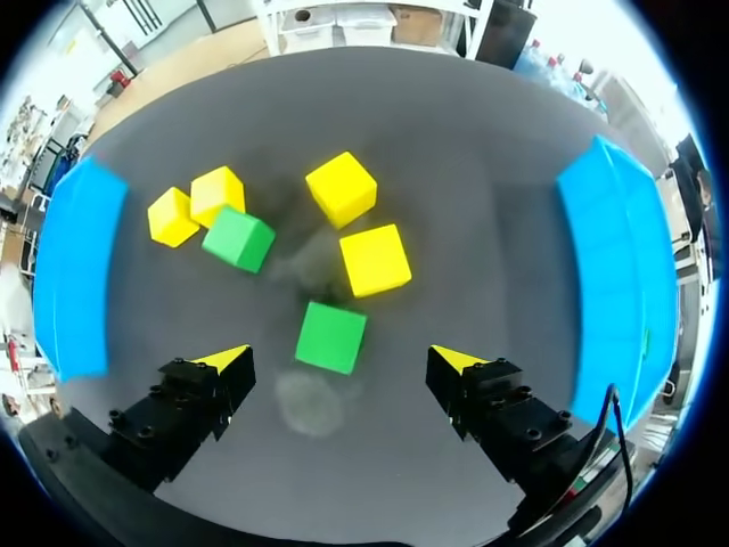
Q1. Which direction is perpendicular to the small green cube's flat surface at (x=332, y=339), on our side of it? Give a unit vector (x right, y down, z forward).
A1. (0.06, -0.17, -0.98)

